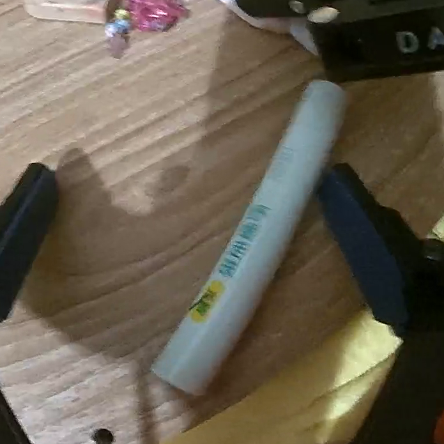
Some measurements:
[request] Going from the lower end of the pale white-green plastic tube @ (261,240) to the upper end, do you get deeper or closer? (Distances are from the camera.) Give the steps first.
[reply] Ends: upper (333,83); lower (174,386)
Axis, lower to upper (right, down, forward): (0.47, -0.87, 0.18)
Result: deeper
